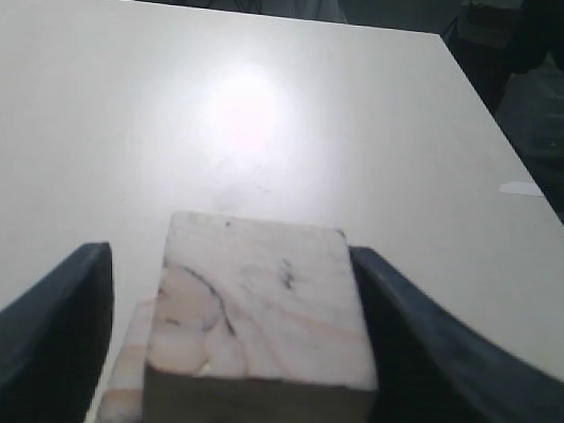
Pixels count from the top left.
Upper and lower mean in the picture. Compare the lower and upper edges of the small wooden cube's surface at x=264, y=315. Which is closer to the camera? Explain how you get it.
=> Normal (right, down, forward): (0.16, -0.74, -0.66)
Result: Lower
